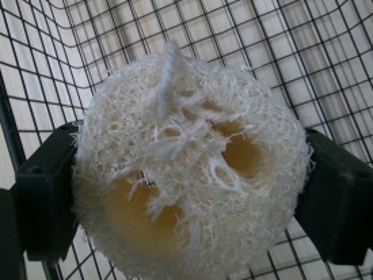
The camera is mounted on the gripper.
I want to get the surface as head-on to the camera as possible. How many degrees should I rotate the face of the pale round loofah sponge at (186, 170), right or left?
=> Turn it left by 4°
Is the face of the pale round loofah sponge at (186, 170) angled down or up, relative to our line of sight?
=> Down
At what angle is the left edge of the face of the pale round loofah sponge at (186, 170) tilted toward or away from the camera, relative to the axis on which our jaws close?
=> Away from the camera by 3°
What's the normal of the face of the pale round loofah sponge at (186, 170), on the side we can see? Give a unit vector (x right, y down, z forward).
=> (0.07, 0.24, -0.97)
